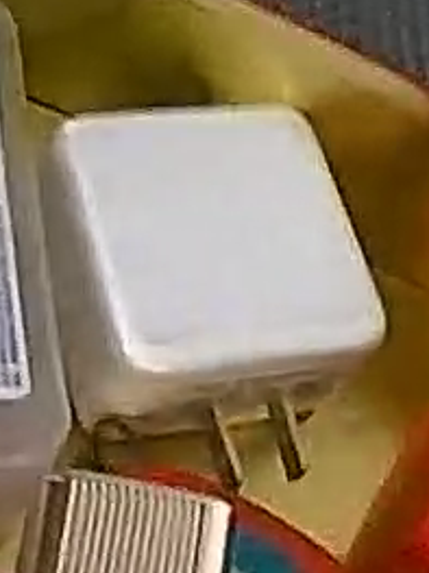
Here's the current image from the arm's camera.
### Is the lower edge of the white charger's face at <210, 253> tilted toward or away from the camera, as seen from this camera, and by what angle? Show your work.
Normal (right, down, forward): x=0.31, y=-0.47, z=-0.83
Result: 31° toward

